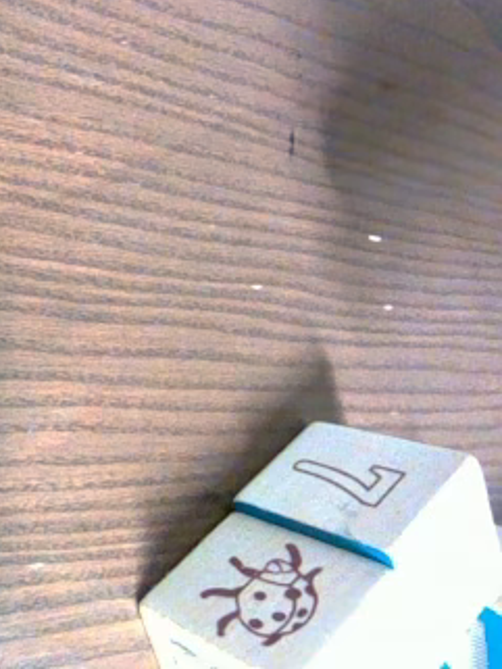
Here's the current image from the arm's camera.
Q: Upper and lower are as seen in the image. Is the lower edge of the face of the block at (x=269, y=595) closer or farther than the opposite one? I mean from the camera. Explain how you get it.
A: Normal (right, down, forward): [-0.21, -0.83, -0.51]
Result: closer
